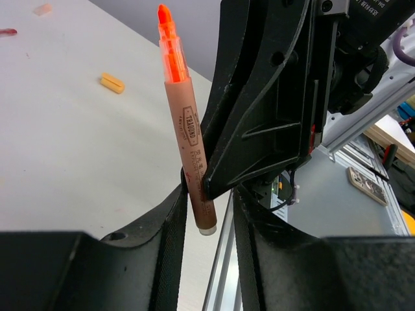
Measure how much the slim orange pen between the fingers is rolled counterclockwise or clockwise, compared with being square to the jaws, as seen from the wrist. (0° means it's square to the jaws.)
8° CCW
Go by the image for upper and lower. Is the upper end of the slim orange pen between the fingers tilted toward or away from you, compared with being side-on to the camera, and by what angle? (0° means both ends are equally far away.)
24° toward
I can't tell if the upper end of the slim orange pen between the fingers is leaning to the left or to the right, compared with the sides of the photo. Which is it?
left
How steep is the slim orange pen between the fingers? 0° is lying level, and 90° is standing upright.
48°
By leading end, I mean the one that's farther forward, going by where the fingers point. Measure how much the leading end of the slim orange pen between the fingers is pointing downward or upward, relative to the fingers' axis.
67° up
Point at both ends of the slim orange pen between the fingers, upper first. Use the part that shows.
column 164, row 4 and column 206, row 235
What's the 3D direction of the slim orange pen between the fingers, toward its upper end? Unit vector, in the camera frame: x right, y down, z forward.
[-0.13, -0.88, -0.45]
